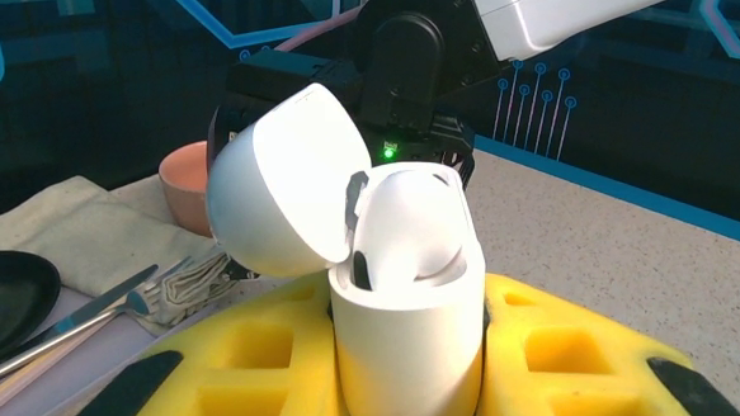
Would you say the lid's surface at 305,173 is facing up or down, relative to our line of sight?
up
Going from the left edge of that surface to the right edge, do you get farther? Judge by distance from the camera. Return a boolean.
true
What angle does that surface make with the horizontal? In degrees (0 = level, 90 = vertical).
54°
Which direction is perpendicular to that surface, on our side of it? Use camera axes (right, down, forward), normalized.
[0.86, -0.42, -0.31]
